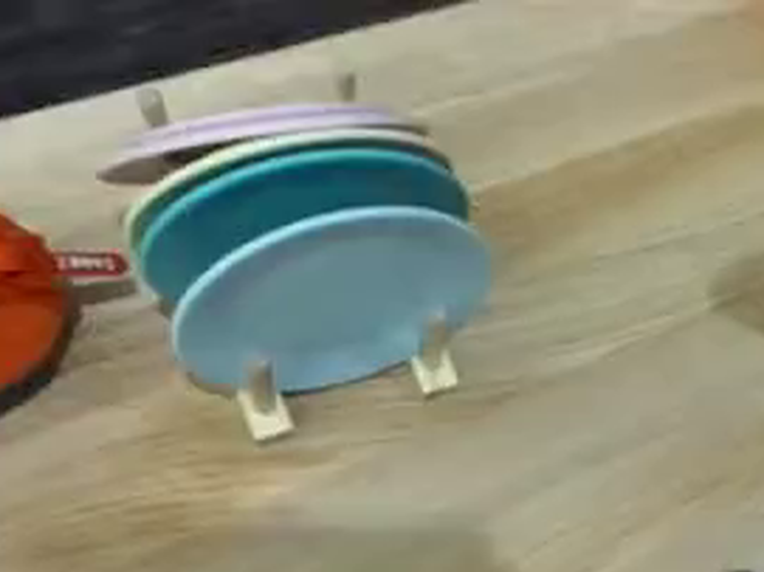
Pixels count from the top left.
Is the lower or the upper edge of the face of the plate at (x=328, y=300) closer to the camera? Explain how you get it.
Normal (right, down, forward): (0.31, 0.81, -0.50)
Result: the upper edge
